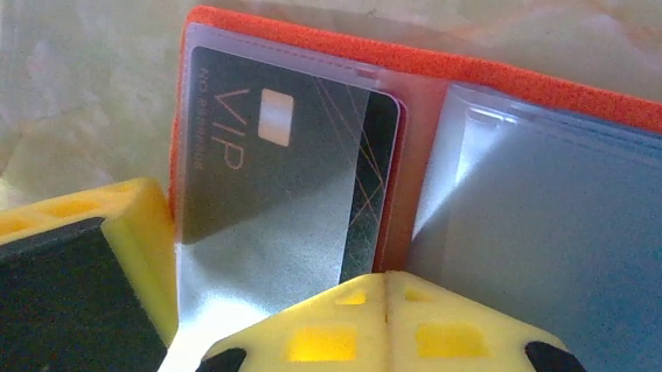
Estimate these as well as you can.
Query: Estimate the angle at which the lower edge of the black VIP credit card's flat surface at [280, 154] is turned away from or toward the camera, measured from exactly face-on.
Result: 17 degrees away
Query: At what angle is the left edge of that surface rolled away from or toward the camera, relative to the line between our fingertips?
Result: 26 degrees away
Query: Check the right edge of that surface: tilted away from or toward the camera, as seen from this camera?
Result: toward
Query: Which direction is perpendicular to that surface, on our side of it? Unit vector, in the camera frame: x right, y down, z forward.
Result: x=-0.53, y=0.29, z=-0.80
